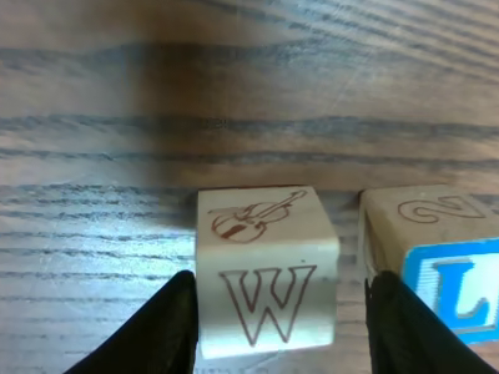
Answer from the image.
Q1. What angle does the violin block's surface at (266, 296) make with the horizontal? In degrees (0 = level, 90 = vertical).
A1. 8 deg.

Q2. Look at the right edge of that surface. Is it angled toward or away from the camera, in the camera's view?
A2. Away.

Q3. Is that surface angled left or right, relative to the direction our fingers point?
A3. Right.

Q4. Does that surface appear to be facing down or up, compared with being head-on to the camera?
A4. Down.

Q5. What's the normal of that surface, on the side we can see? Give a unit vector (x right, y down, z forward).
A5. x=0.08, y=0.27, z=-0.96

